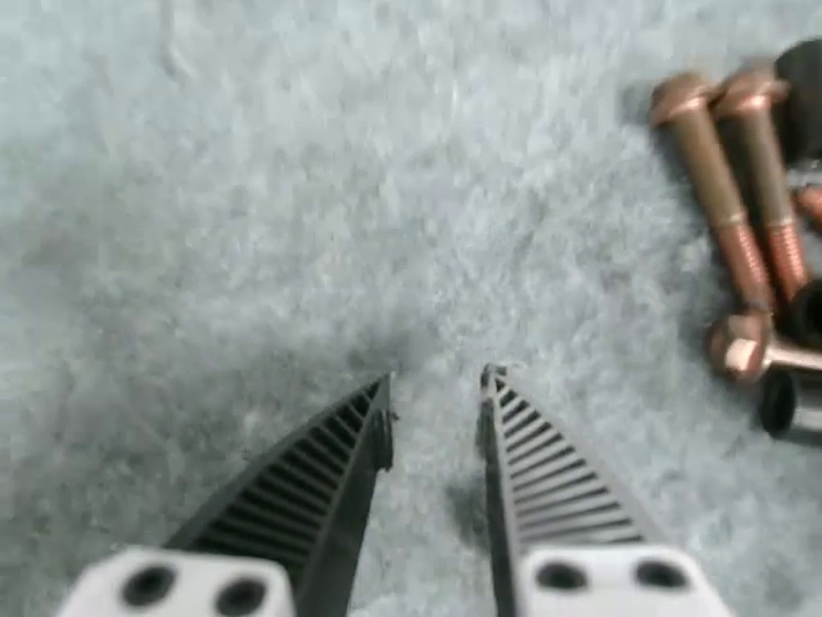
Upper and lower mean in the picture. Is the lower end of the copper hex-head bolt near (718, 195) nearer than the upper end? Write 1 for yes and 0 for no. 1
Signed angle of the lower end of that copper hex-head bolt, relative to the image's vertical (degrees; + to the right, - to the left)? 21
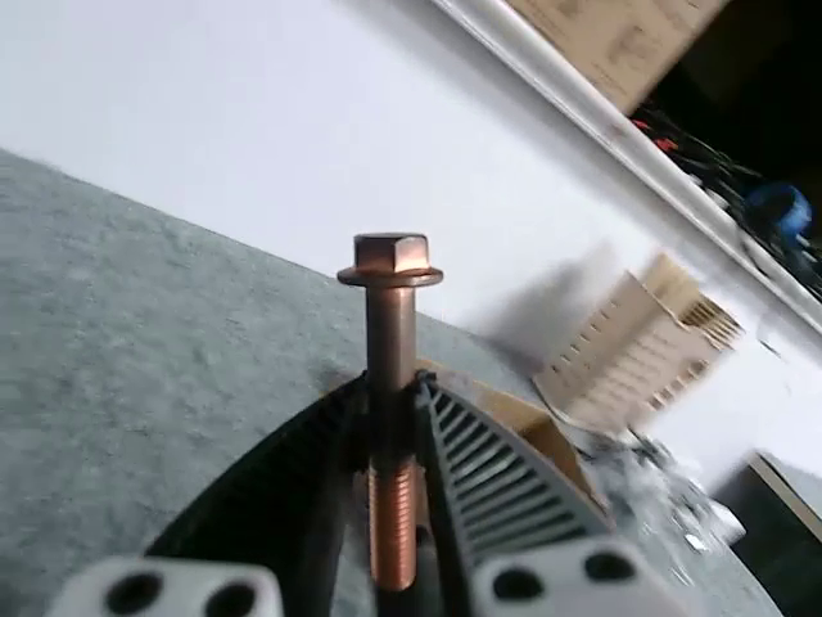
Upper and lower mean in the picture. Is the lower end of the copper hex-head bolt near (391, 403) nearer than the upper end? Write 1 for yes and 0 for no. 0
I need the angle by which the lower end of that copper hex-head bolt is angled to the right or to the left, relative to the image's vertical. 0 degrees
